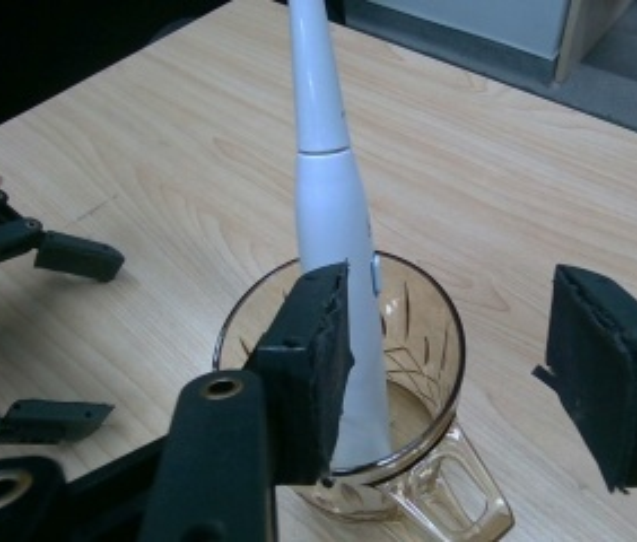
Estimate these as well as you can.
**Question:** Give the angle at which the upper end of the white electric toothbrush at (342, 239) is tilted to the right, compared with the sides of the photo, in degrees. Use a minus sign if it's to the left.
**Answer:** -11

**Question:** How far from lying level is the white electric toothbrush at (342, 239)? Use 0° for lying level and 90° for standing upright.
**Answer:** 58°

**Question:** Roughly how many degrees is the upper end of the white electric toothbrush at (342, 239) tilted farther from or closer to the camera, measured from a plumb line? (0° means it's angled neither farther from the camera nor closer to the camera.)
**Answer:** farther from the camera by 32°

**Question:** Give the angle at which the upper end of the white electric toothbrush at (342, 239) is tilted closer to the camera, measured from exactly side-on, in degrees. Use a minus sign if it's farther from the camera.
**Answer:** 22

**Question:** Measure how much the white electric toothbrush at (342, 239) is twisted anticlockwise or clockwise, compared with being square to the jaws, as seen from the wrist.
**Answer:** anticlockwise by 8°

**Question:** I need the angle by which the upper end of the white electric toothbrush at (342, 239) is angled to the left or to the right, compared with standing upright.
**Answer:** to the right by 1°

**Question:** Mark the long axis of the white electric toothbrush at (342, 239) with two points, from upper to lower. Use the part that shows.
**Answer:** (298, 0) and (384, 461)

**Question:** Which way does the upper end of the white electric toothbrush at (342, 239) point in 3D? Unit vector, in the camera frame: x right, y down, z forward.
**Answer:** [-0.19, -0.92, -0.35]

